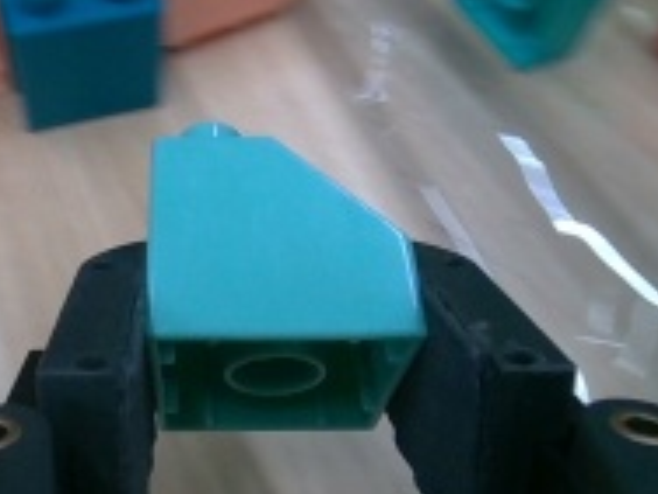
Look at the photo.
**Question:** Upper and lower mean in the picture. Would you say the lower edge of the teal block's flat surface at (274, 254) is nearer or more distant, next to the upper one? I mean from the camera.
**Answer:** nearer

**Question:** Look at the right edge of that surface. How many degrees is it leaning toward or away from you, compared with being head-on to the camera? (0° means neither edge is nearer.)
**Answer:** 6 degrees away

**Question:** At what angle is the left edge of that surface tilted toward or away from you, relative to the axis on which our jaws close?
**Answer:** 0 degrees

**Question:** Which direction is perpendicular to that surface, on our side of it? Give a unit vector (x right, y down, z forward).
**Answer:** [0.15, -0.52, -0.84]

